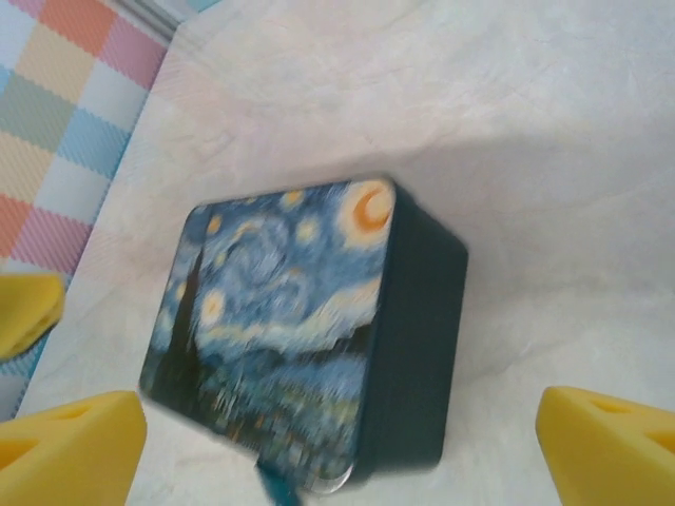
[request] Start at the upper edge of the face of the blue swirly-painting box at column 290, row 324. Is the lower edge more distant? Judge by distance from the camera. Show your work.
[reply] Normal (right, down, forward): x=-0.63, y=-0.31, z=-0.71
Result: No
